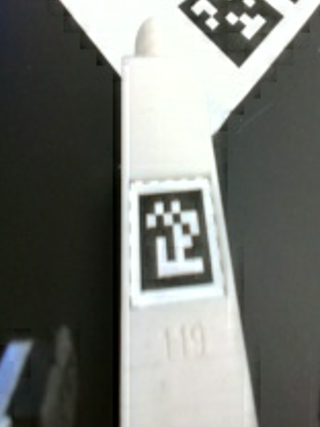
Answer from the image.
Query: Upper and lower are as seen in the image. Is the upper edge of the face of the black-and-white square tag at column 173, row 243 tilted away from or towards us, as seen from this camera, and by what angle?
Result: 39° away
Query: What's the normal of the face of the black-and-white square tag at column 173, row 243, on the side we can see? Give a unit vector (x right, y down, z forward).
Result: x=0.01, y=-0.67, z=-0.74
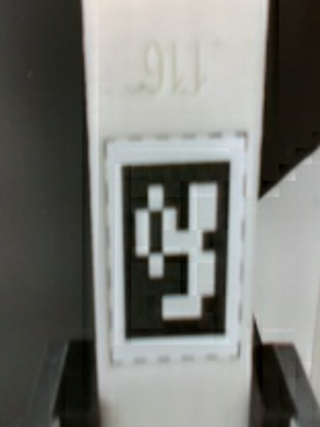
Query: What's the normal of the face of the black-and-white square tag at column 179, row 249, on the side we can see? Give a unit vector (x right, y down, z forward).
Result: x=0.04, y=0.31, z=-0.95
